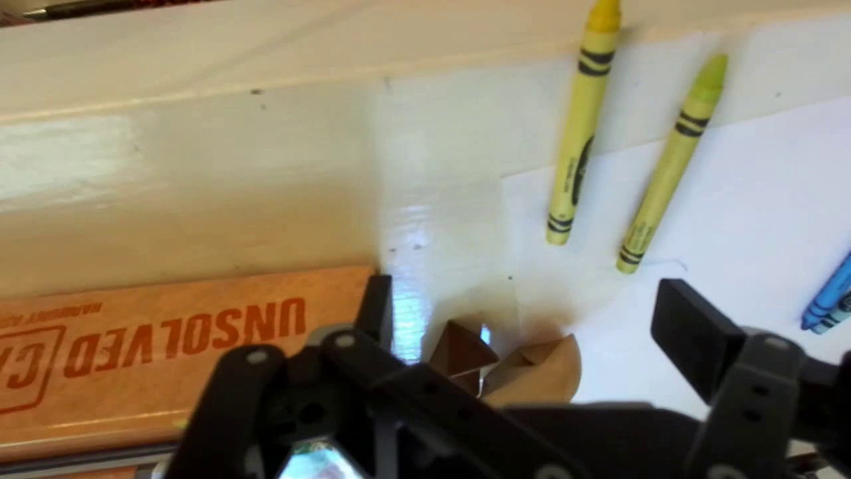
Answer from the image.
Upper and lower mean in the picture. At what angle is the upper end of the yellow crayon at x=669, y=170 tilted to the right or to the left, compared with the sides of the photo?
Right by 25°
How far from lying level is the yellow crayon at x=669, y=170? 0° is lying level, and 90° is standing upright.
1°
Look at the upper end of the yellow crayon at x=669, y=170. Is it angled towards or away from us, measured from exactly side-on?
Towards
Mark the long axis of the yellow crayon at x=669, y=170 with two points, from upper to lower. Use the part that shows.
x=723, y=54 and x=622, y=272
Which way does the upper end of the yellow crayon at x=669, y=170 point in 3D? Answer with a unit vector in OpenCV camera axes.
(0.00, -0.69, -0.72)
